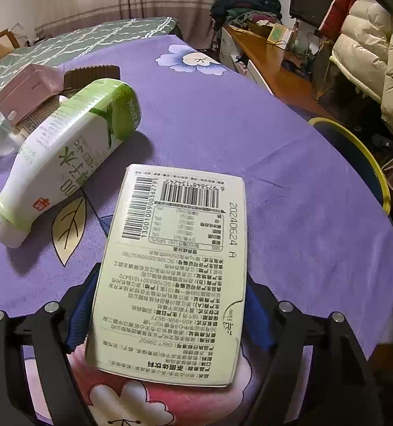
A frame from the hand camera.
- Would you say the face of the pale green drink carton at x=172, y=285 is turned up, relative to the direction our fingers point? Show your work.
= Normal (right, down, forward): [0.12, -0.44, -0.89]
Fingers: [-0.15, -0.25, 0.95]
Result: Yes.
